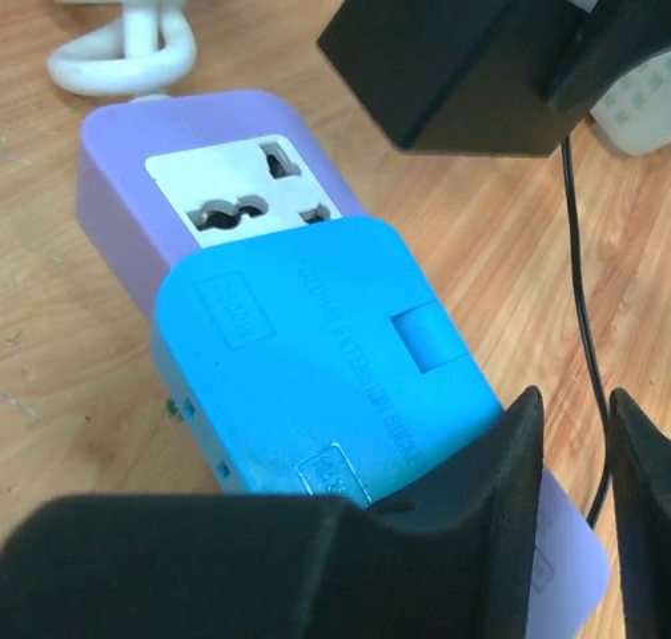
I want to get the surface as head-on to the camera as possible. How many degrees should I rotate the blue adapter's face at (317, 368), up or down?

turn it down by 23 deg

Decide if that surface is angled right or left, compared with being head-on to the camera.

right

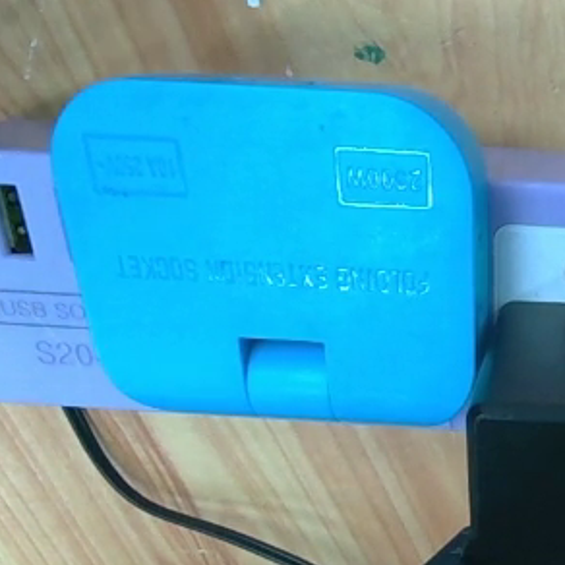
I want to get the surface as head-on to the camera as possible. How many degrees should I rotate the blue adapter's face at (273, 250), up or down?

turn it up by 16 deg

